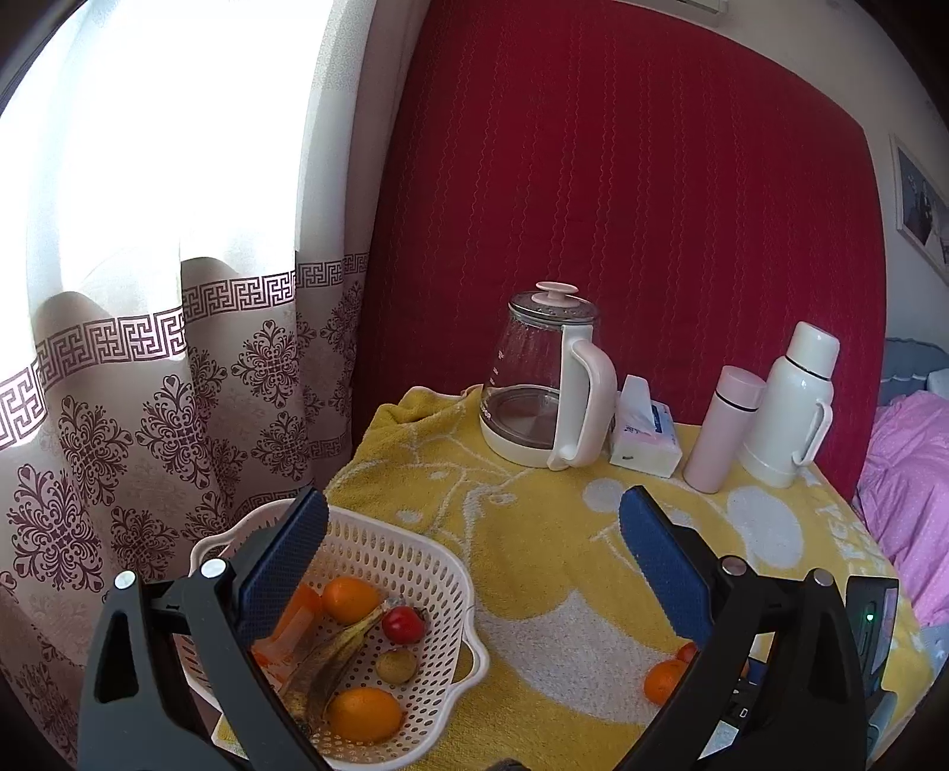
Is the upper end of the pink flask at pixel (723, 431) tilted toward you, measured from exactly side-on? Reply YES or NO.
YES
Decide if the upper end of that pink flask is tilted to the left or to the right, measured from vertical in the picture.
right
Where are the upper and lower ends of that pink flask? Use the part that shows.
(745, 370) and (696, 490)
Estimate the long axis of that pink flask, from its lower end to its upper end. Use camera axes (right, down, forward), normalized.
x=0.10, y=-0.91, z=-0.40
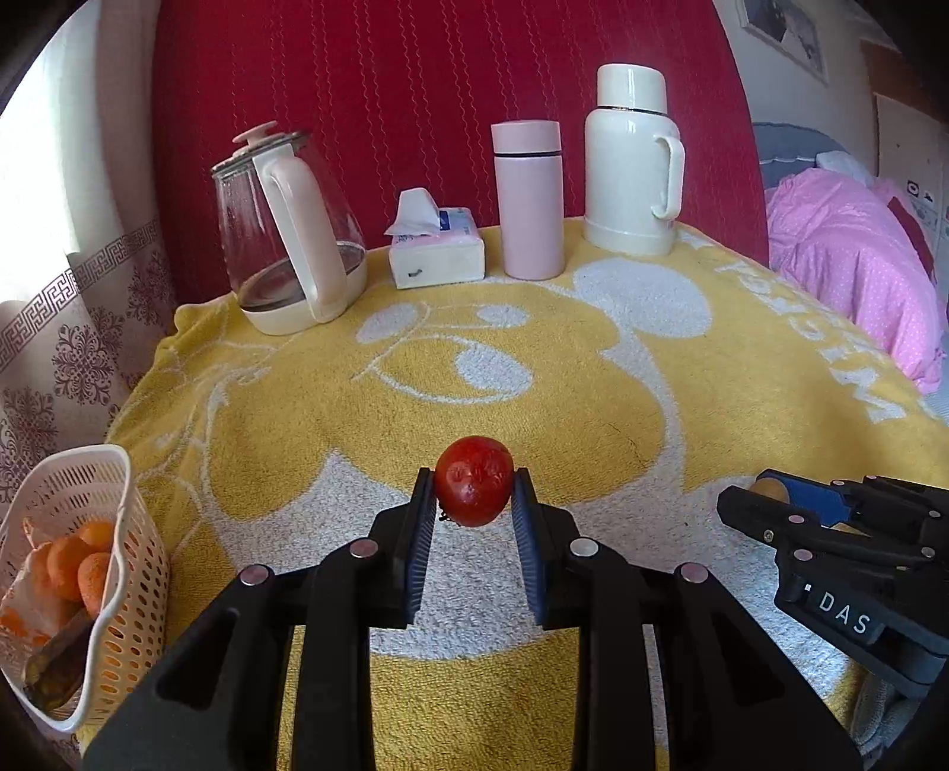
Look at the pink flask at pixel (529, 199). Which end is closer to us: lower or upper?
upper
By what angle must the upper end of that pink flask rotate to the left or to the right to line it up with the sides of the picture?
turn it 1° right
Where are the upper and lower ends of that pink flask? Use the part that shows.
(526, 120) and (530, 280)
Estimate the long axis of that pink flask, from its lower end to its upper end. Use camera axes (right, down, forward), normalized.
x=-0.07, y=-0.75, z=-0.66
